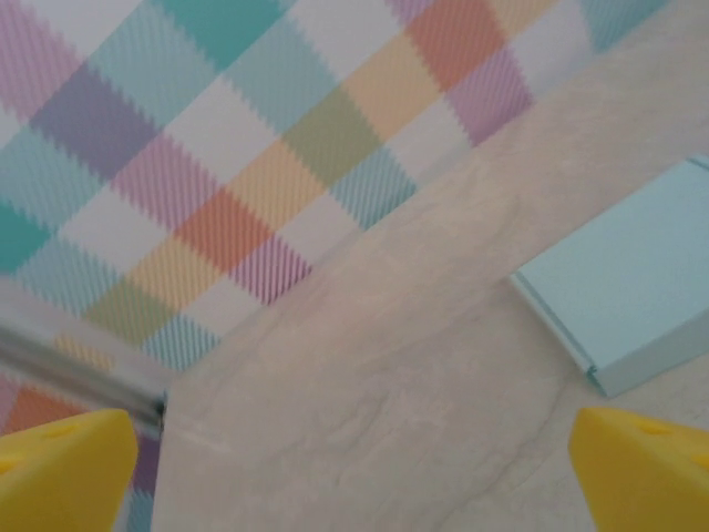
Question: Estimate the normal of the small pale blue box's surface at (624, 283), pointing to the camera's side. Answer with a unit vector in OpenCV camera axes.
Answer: x=-0.58, y=-0.56, z=-0.59

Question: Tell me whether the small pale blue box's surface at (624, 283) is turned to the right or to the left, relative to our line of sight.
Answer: to the left

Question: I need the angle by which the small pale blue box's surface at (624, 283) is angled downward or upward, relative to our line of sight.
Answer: upward by 33 deg

